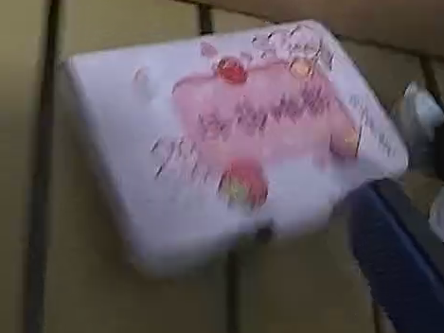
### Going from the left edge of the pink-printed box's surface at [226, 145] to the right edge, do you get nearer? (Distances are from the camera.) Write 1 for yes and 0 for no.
0

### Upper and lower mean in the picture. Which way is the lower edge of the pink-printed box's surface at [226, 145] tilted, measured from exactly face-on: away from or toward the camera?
Toward the camera

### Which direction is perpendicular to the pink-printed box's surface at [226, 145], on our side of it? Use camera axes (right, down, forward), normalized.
(0.35, -0.47, -0.81)

